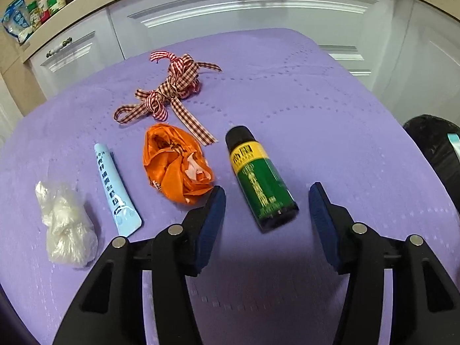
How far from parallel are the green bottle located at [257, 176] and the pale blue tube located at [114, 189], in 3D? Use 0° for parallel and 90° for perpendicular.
18°

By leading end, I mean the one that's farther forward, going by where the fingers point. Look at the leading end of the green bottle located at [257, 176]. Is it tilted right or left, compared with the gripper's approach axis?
left

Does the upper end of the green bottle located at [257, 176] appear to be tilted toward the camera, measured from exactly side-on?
no

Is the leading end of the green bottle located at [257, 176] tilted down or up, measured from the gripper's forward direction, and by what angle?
up by 35°

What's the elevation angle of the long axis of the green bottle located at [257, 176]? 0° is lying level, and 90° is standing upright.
0°

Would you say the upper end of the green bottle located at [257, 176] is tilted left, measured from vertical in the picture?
yes

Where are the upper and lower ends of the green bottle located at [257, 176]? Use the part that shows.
[233, 127] and [282, 224]

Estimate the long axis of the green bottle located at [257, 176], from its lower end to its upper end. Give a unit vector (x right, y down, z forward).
(-0.32, -0.79, 0.52)

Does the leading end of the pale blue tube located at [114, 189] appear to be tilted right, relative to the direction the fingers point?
no

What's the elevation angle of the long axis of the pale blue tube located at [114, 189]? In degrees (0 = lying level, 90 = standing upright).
9°

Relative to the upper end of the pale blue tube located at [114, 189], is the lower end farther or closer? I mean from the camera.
closer

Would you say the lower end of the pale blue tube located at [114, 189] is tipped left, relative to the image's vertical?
no

